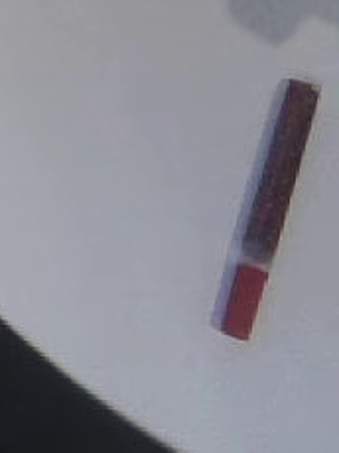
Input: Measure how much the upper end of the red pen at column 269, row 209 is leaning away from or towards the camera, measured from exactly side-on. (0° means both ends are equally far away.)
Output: away from the camera by 15°
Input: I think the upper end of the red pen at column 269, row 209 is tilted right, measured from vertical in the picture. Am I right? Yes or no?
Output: yes
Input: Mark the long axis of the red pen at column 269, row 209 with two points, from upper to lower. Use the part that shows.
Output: column 305, row 81 and column 233, row 336
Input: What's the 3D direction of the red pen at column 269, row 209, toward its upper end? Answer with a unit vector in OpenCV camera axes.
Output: [0.29, -0.93, 0.22]
